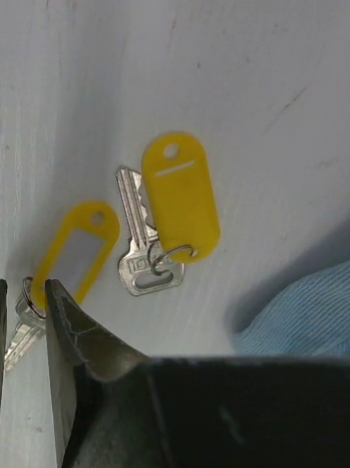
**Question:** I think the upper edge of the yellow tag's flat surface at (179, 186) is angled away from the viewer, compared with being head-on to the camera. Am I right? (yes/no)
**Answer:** no

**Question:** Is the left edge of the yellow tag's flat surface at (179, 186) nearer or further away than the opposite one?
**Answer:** nearer

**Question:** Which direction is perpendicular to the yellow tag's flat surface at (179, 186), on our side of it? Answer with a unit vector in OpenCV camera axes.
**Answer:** (0.32, 0.30, -0.90)

